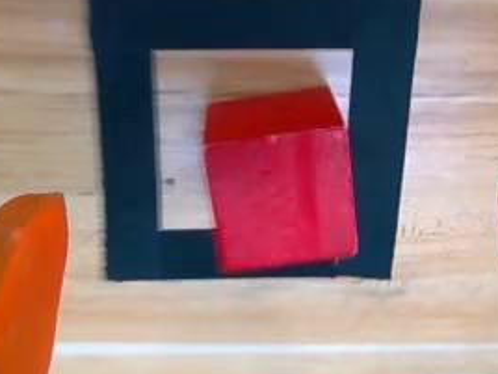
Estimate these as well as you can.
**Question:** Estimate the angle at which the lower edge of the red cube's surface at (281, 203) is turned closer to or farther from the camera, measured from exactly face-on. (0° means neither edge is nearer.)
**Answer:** Farther by 24°

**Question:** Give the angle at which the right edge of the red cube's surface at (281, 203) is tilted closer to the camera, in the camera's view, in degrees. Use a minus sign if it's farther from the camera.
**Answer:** -5

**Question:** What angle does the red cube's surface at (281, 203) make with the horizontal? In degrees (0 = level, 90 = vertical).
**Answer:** 1°

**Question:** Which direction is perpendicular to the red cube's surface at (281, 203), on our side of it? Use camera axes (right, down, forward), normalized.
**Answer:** x=0.05, y=0.38, z=-0.92

